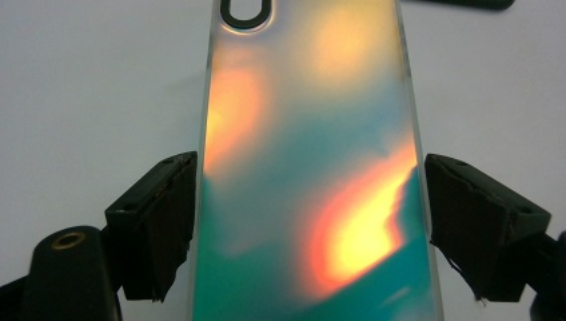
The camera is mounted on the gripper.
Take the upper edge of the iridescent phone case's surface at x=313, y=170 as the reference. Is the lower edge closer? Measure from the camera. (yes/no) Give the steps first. Normal (right, down, forward): [0.01, -0.28, -0.96]
Result: yes
